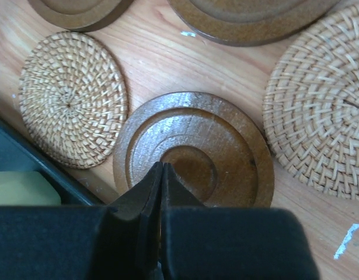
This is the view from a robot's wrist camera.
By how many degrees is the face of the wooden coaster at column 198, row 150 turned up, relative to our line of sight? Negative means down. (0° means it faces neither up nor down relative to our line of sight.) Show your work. Normal (right, down, forward): x=-0.33, y=0.19, z=-0.93
Result: -14
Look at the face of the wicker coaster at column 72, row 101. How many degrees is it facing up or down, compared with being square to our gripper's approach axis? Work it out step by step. Normal (right, down, forward): x=-0.32, y=0.18, z=-0.93
Fingers: x=-0.02, y=-0.77, z=0.64
Result: 39° up
